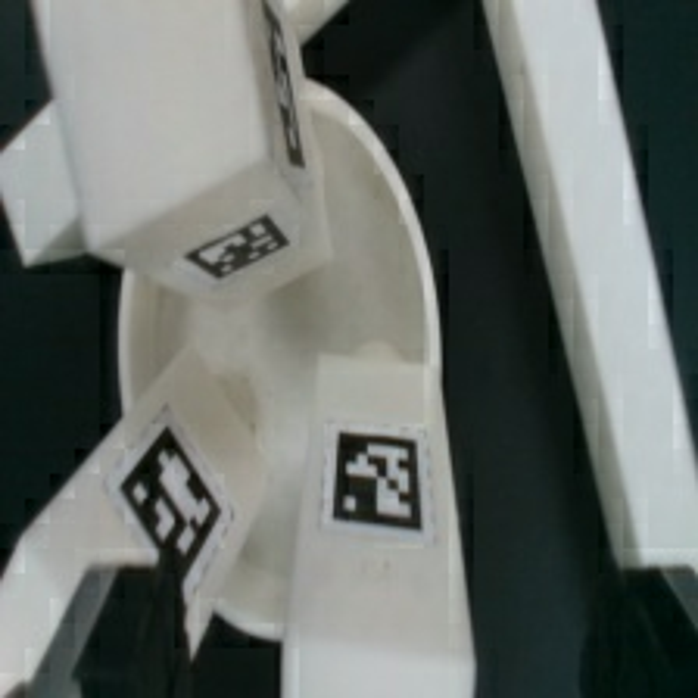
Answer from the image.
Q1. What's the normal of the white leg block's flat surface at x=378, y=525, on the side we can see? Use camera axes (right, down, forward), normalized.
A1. [0.03, -0.88, -0.47]

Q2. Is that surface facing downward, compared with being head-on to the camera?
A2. Nope

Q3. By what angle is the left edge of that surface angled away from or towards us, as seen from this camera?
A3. Towards by 6 degrees

